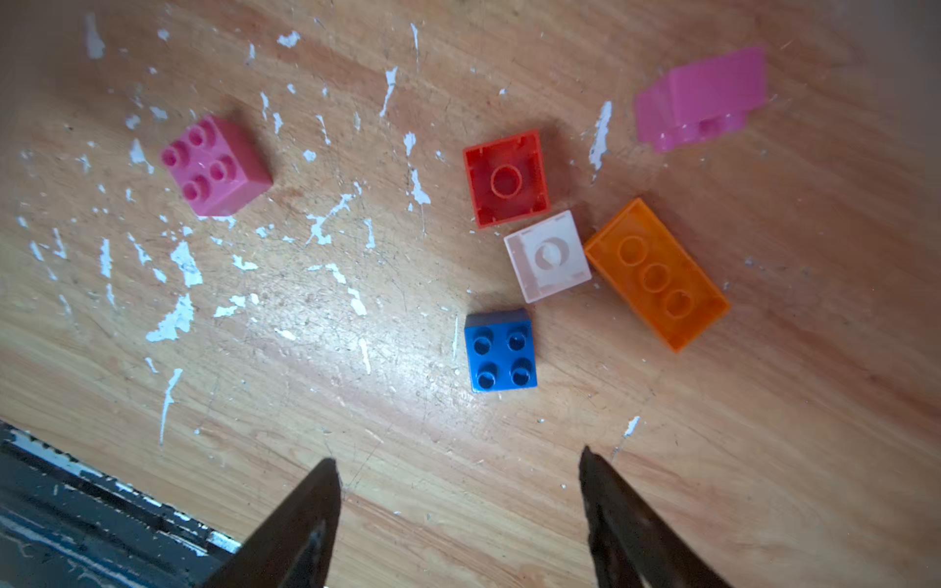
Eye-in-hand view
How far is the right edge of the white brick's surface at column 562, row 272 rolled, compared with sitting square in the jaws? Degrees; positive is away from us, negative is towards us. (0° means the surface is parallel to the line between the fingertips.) -12
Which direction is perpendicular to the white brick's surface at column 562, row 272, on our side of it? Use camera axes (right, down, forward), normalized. [-0.18, 0.17, -0.97]
